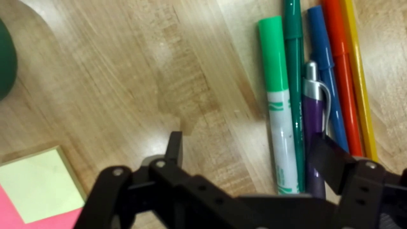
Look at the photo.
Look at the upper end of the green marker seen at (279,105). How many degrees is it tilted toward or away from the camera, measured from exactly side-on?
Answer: toward the camera by 18°
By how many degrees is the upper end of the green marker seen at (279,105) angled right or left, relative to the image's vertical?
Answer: left by 7°
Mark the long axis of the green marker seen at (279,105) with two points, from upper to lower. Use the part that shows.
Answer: (269,17) and (290,193)
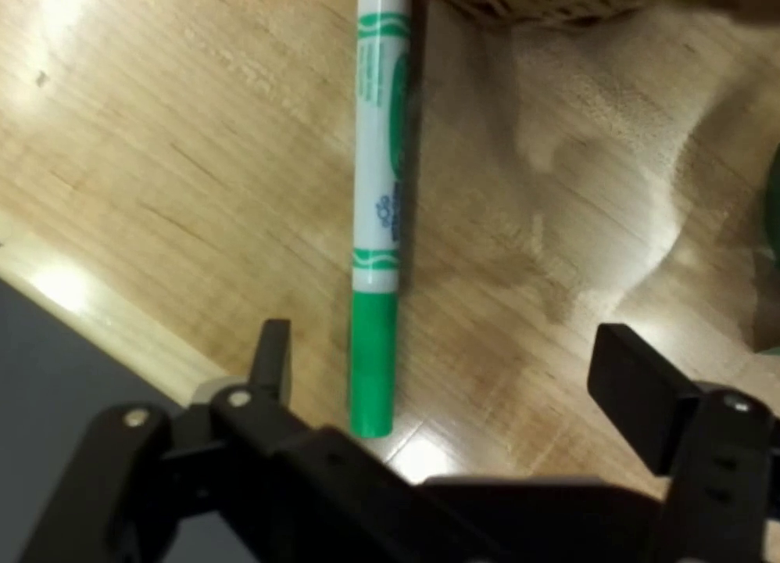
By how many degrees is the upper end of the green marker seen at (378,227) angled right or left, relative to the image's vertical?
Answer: right by 2°
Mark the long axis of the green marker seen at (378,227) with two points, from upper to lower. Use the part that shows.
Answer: (386,0) and (370,437)
